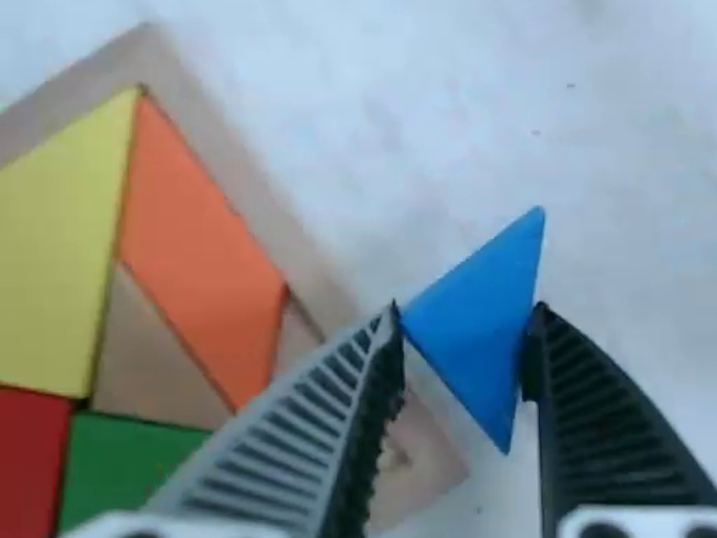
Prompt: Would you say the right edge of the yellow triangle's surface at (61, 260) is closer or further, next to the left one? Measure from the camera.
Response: Closer.

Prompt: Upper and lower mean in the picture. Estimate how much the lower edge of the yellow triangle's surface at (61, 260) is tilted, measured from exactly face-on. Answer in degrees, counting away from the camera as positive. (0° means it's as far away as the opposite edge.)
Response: 7

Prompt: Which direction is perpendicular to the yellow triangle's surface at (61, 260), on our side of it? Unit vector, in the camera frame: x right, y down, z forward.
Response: (-0.09, 0.13, -0.99)

